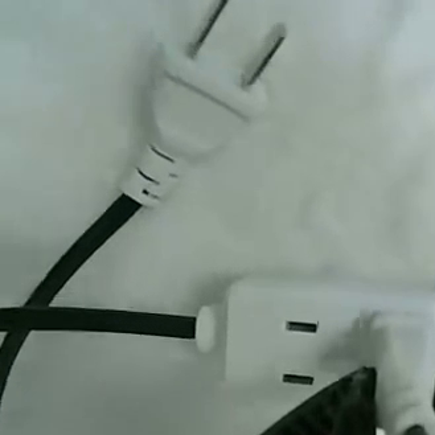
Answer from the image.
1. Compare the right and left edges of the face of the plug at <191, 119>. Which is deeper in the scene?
The left edge.
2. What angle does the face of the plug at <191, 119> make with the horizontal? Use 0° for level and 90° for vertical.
2°.
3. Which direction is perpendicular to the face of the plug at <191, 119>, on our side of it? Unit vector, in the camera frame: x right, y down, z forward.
(-0.33, 0.07, -0.94)
